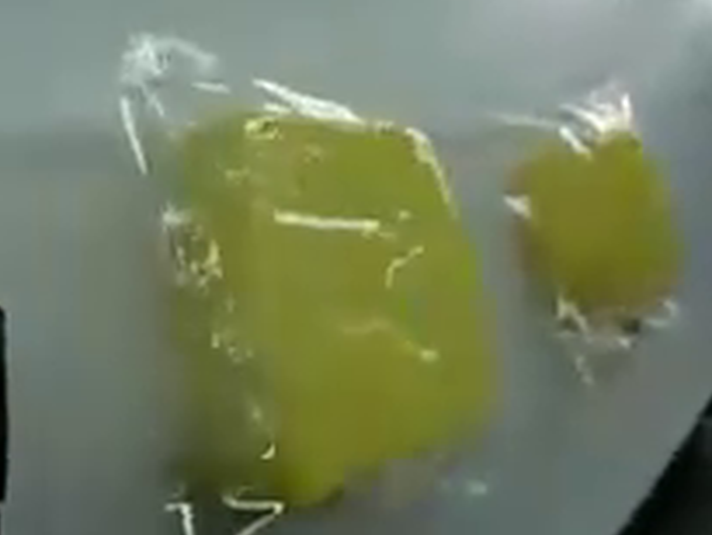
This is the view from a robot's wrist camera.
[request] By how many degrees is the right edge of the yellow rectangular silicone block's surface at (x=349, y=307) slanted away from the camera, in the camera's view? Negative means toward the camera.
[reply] 42
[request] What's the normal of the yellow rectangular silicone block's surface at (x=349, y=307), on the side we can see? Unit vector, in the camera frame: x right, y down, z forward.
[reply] (0.67, -0.14, -0.73)
